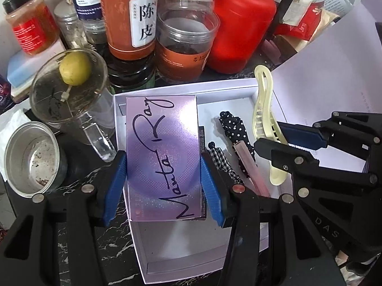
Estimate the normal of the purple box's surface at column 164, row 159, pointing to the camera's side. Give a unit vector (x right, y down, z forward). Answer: (0.21, -0.06, -0.98)
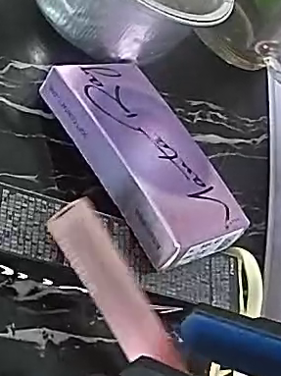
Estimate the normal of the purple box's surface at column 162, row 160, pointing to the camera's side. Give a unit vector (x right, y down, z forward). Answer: (0.52, -0.61, -0.60)
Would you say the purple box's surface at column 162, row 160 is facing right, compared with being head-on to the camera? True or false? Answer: True.
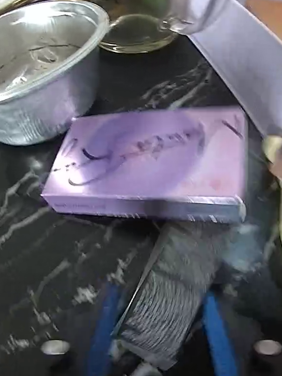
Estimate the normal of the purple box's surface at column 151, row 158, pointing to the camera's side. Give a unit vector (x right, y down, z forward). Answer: (-0.27, -0.52, -0.81)
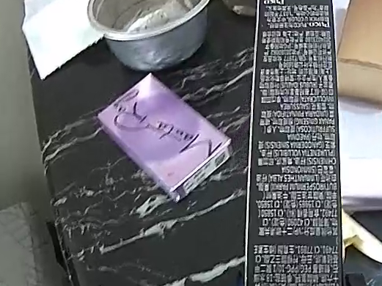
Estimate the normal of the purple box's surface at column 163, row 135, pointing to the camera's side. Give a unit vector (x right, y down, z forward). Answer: (-0.19, -0.53, -0.83)
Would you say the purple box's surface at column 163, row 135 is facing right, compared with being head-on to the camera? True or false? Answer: False.
